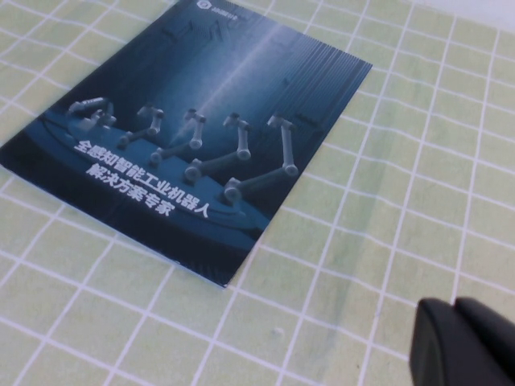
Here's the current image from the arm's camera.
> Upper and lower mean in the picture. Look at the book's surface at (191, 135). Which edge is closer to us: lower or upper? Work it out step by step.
Normal (right, down, forward): x=0.11, y=-0.59, z=-0.80
Result: the lower edge
